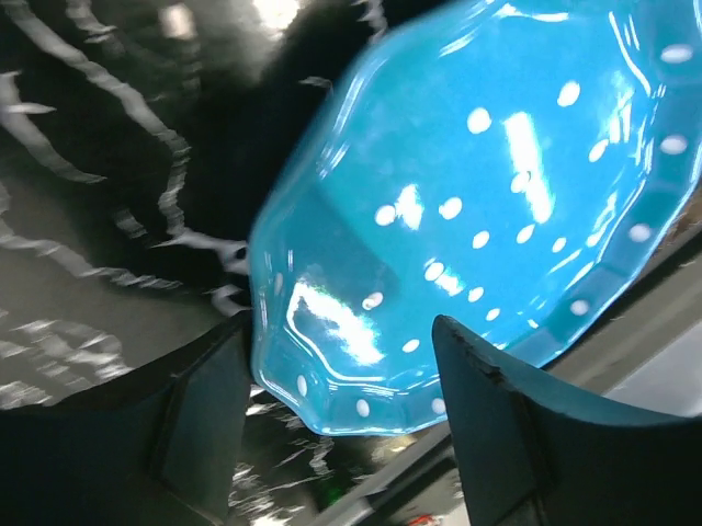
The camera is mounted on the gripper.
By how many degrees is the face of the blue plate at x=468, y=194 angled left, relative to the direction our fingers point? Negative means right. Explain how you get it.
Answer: Normal (right, down, forward): x=0.38, y=0.55, z=-0.75
Fingers: x=0.01, y=-0.76, z=0.66
Result: -23
